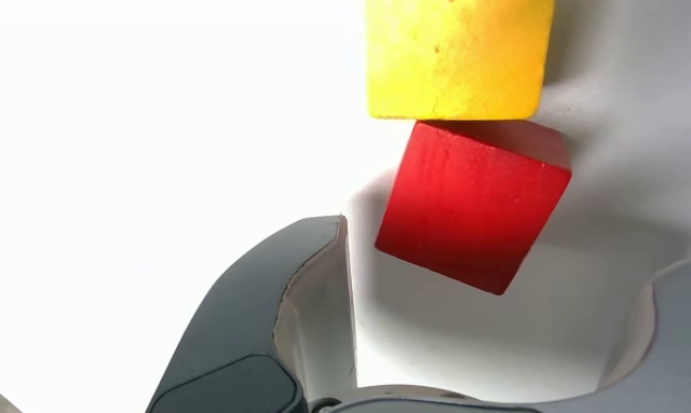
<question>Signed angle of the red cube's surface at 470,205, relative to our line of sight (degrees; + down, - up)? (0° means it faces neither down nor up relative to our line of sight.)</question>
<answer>22</answer>
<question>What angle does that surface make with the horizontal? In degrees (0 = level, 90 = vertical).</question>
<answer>2°</answer>
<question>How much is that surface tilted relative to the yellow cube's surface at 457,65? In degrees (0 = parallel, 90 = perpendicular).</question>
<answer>2°</answer>
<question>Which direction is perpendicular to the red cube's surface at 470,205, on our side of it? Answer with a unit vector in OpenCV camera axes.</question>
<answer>x=-0.29, y=0.37, z=-0.88</answer>
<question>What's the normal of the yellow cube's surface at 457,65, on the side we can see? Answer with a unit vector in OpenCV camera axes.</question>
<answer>x=-0.29, y=0.40, z=-0.87</answer>
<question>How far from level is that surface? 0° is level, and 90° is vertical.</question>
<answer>2°</answer>
